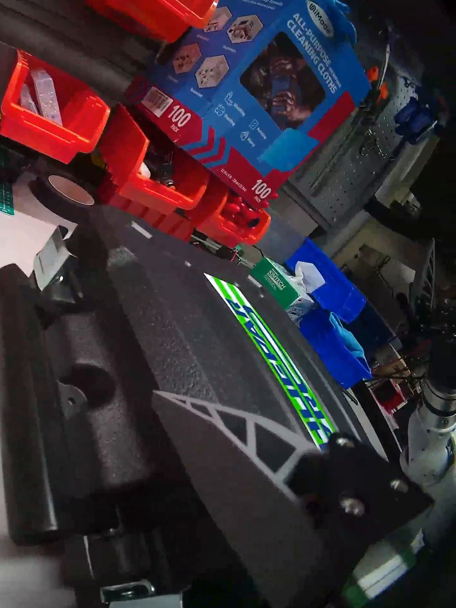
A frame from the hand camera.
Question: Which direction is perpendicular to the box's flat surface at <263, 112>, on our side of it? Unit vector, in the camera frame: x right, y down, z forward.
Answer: x=0.44, y=0.77, z=-0.47

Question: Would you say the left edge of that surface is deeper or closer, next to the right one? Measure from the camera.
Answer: closer

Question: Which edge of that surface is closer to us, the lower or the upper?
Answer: upper

